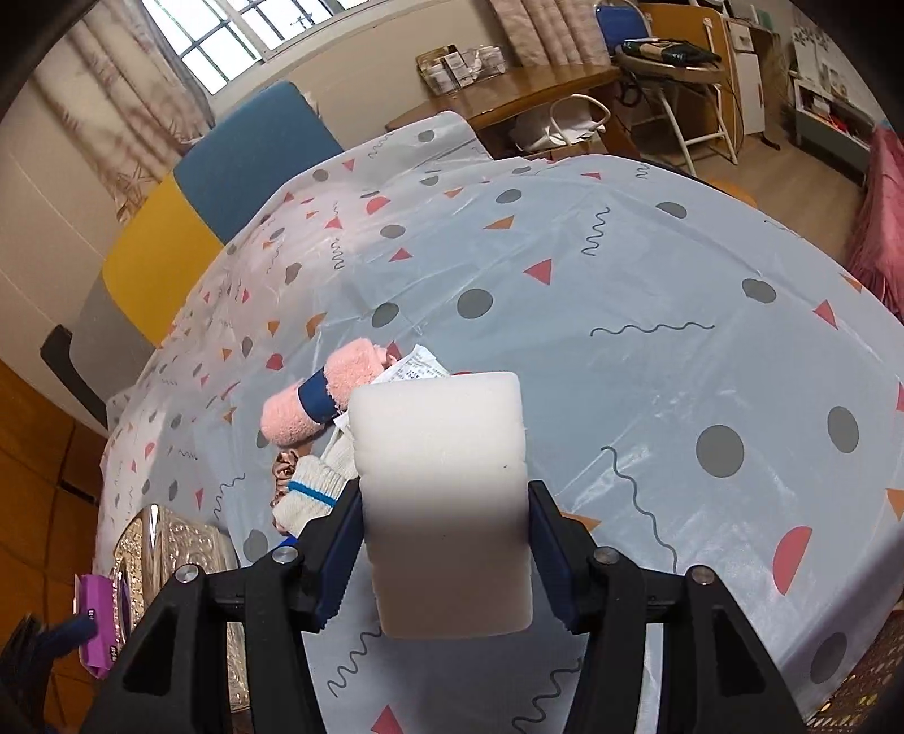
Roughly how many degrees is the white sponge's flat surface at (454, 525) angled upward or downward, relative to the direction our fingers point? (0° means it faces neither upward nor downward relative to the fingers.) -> Upward by 17°
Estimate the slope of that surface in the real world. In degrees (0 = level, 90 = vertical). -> 37°
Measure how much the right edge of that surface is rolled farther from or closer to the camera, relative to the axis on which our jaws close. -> Closer to the camera by 1°
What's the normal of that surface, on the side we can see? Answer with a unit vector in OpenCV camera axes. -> [0.00, -0.12, -0.99]
